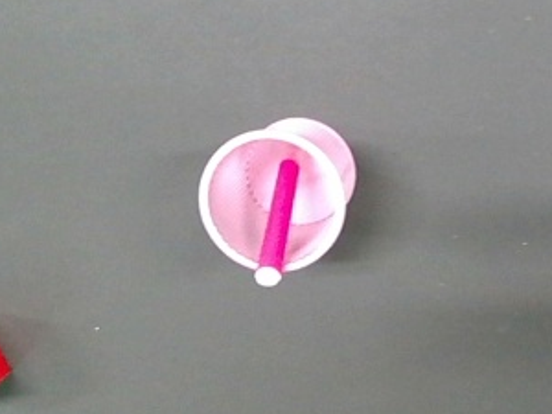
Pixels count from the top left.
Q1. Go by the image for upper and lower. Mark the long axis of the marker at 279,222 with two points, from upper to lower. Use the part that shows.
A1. 291,158 and 267,286

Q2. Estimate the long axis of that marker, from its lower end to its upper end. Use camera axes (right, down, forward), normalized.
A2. x=0.15, y=-0.77, z=0.63

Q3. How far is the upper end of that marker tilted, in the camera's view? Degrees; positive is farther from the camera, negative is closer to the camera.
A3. 38

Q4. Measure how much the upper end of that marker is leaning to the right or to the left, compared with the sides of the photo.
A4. Right by 11 deg.

